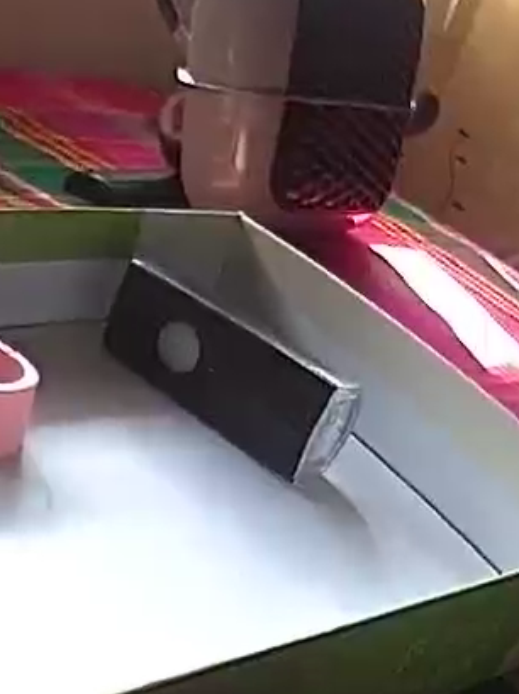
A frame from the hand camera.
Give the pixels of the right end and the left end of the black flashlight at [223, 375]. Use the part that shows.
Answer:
[334, 460] and [108, 295]
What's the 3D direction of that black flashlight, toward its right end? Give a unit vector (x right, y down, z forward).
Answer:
[0.75, 0.52, -0.42]
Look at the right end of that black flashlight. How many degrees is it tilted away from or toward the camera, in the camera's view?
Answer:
26° toward
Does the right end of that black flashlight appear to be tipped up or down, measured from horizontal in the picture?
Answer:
down
